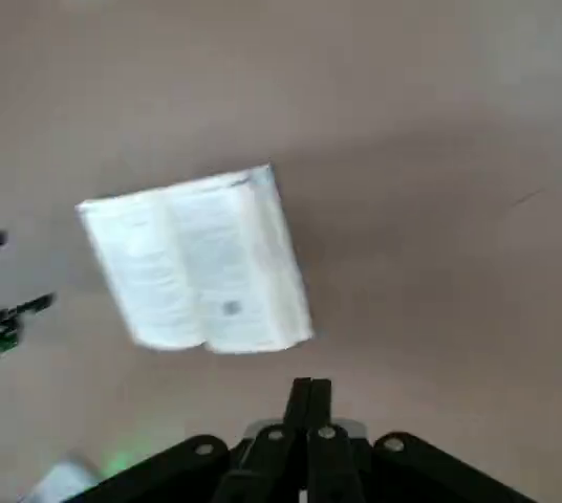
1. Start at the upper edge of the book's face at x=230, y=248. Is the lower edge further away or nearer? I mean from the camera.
Further away
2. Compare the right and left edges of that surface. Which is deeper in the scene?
The left edge
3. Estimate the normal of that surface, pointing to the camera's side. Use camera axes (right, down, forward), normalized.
(-0.46, 0.36, -0.81)
